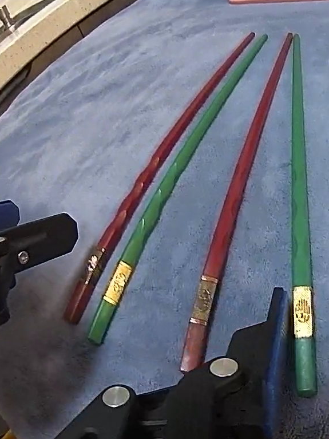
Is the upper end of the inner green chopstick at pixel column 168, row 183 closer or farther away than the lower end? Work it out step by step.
Ends: upper column 266, row 34; lower column 93, row 343
Axis, lower to upper (right, down, forward): x=0.43, y=-0.82, z=0.38
Result: farther away
